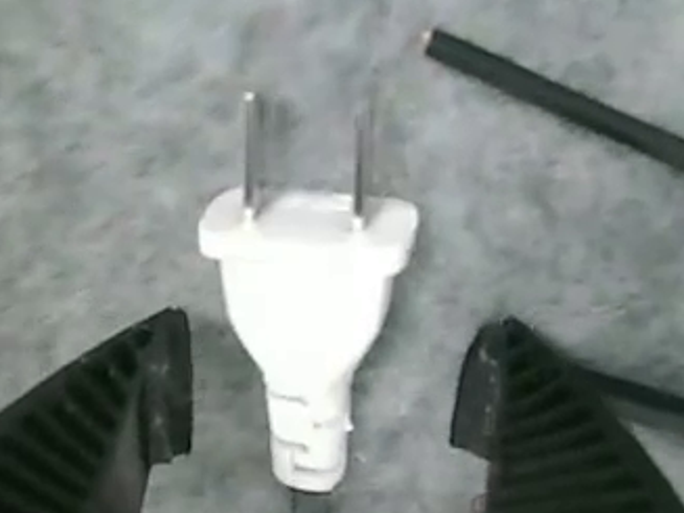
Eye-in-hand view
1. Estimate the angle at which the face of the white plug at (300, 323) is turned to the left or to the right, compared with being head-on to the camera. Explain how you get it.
Normal (right, down, forward): (-0.05, 0.46, -0.89)
Result: to the left by 6 deg
